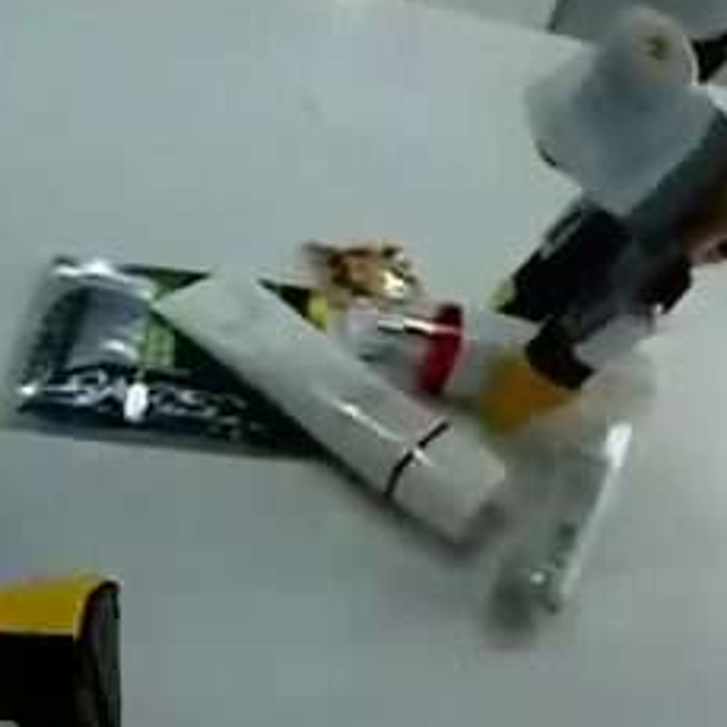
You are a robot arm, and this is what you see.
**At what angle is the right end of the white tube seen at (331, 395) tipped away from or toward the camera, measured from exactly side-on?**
Toward by 29°

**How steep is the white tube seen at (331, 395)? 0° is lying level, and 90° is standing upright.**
4°

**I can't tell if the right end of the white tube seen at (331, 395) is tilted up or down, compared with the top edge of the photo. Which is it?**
Down

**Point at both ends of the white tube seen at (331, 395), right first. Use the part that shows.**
(489, 511) and (181, 270)

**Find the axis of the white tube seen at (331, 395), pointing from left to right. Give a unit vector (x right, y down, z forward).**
(0.73, 0.52, -0.44)

